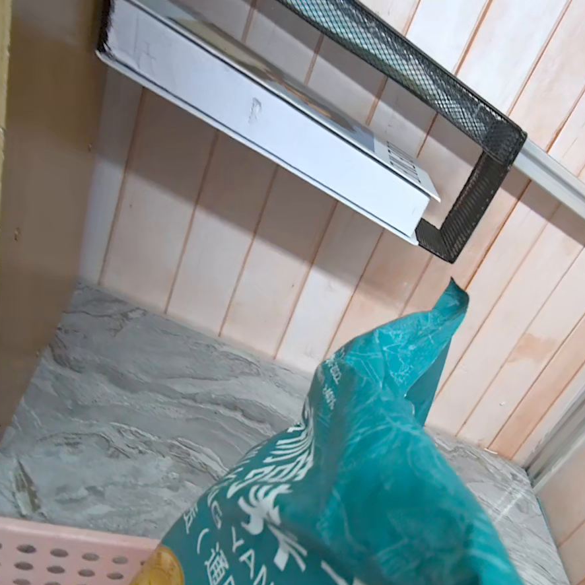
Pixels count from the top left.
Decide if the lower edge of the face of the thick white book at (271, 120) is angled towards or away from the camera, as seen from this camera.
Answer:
Away.
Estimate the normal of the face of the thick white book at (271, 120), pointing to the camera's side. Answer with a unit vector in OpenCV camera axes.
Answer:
(-0.11, 0.47, -0.87)
